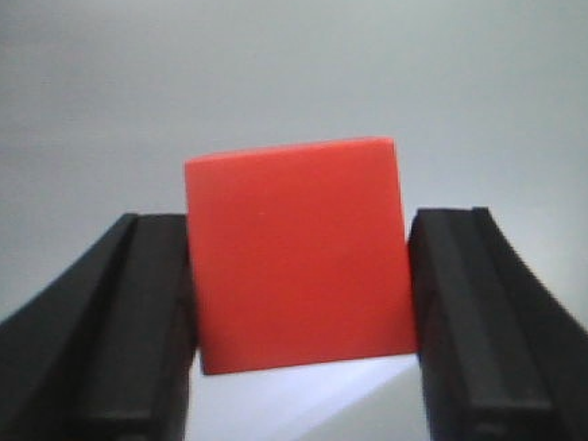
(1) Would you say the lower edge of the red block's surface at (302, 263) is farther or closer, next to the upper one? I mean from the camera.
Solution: Farther
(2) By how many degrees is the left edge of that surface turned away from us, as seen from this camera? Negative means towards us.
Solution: -3
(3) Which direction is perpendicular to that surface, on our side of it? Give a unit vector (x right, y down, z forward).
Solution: [0.04, 0.16, -0.99]
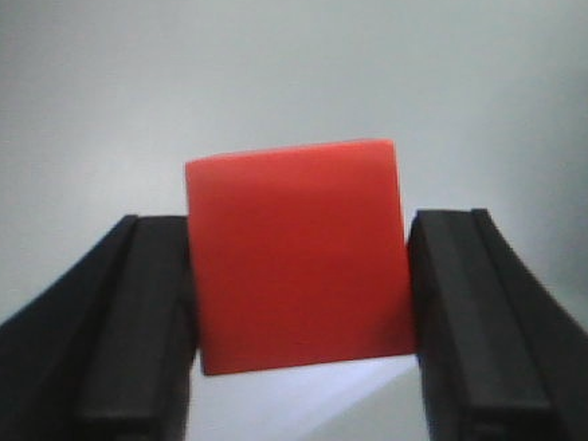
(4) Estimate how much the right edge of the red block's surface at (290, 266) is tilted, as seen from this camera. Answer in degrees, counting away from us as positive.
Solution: 3
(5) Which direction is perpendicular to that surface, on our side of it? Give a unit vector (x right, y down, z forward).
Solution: [0.06, -0.05, -1.00]
